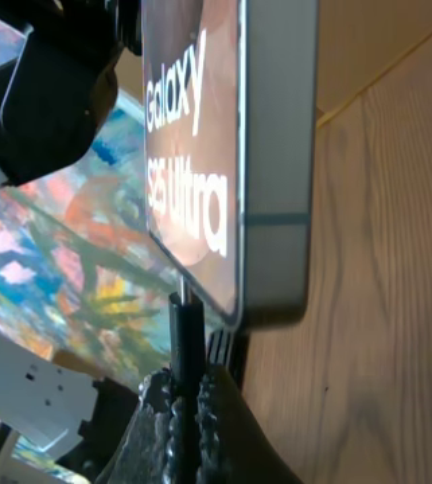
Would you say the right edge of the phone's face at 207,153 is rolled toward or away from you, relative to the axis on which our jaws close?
Toward me.
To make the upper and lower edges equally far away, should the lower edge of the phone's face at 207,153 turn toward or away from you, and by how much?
Turn it toward me by 1°.
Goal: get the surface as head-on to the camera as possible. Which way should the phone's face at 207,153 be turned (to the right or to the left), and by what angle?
Turn it to the right by 75°.
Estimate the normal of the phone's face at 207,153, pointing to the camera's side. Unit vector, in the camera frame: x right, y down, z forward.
(-0.96, 0.05, -0.28)
